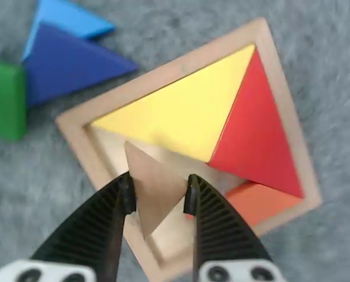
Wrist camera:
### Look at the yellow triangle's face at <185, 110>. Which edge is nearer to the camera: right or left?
Left

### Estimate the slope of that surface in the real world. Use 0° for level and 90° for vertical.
5 degrees

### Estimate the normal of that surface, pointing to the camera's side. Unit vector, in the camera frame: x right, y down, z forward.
(0.13, 0.15, -0.98)

